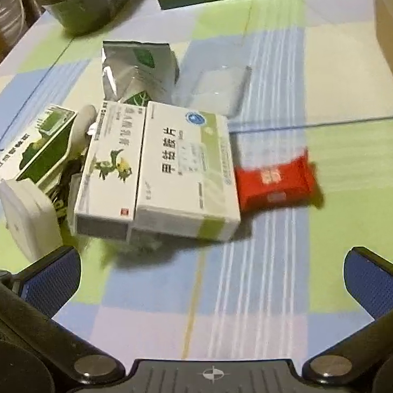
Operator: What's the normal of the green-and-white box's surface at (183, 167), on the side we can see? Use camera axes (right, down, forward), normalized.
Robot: x=0.24, y=-0.65, z=-0.72
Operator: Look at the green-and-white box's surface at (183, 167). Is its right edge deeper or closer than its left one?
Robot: deeper
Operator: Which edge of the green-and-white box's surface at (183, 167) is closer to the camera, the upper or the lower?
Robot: the lower edge
